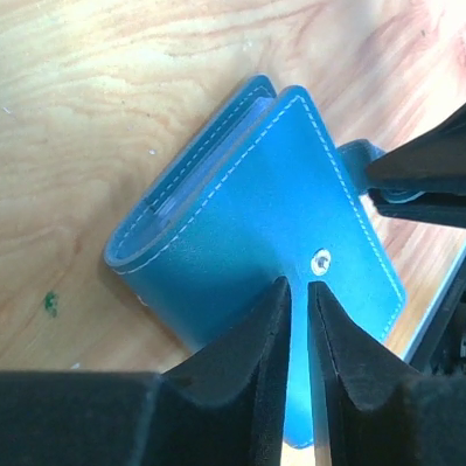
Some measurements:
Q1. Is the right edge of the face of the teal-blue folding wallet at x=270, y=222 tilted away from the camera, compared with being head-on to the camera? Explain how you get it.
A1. Normal (right, down, forward): (0.63, 0.14, -0.76)
Result: yes

